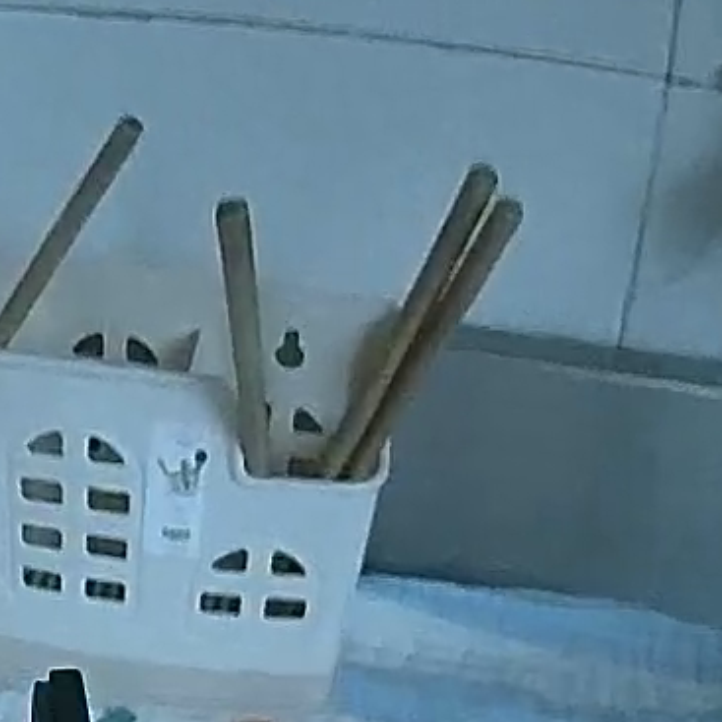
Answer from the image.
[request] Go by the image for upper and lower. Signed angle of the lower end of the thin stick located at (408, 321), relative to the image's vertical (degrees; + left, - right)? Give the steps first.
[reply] Ends: lower (324, 475); upper (487, 165)
Result: 28
